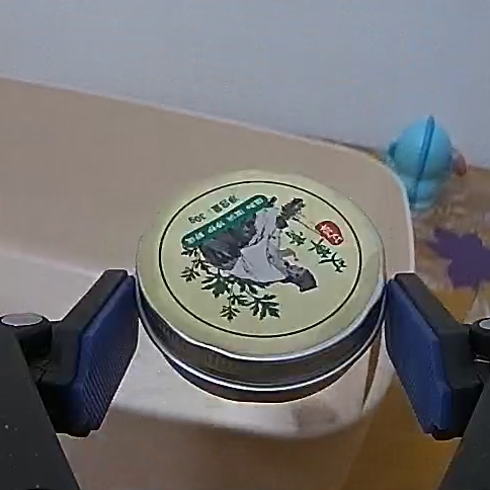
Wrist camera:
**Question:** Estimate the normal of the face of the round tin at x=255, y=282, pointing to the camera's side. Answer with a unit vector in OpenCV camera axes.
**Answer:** [0.02, -0.62, -0.78]

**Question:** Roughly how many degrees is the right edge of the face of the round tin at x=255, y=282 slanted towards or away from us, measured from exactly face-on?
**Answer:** away from us by 2°

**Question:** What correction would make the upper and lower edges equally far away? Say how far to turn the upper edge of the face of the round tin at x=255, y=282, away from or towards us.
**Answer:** turn it towards us by 36°

